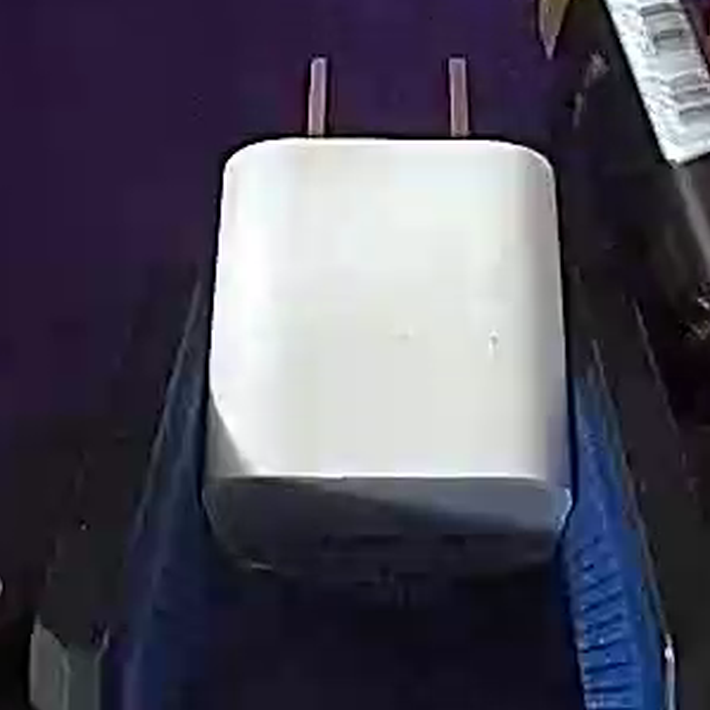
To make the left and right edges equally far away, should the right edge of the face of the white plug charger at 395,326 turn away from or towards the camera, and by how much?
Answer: Turn it 3° away from the camera
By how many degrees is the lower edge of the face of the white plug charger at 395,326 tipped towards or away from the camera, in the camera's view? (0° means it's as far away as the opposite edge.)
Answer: 19° towards
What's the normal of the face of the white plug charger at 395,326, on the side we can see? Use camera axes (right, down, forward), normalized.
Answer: x=-0.08, y=-0.31, z=-0.95
